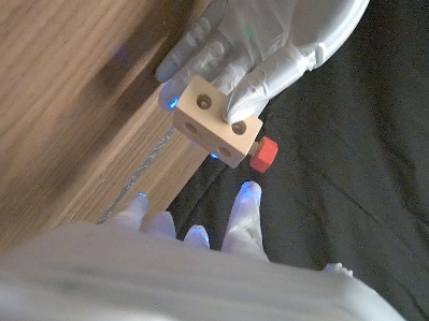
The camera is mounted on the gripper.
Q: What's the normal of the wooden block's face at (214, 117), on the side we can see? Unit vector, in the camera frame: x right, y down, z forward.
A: x=0.14, y=-0.30, z=-0.94
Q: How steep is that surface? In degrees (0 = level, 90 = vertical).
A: 82 degrees
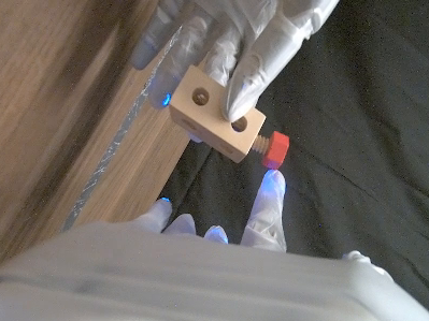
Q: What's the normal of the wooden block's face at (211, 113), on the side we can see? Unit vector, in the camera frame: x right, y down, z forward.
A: x=0.11, y=-0.19, z=-0.98
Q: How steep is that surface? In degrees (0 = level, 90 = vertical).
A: 81 degrees
